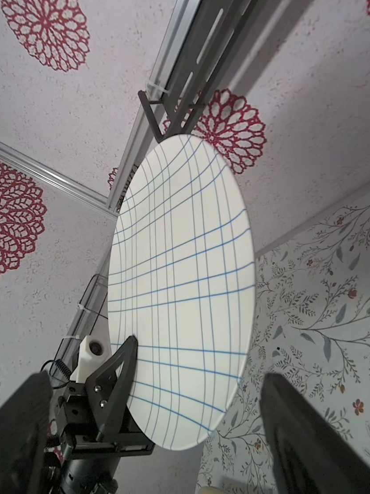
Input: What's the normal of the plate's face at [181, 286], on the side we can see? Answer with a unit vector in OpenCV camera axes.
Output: (-0.83, -0.08, -0.54)
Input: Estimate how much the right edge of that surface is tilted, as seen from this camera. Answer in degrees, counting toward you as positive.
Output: 57
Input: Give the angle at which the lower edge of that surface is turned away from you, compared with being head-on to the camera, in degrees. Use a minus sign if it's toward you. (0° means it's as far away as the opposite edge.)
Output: -2
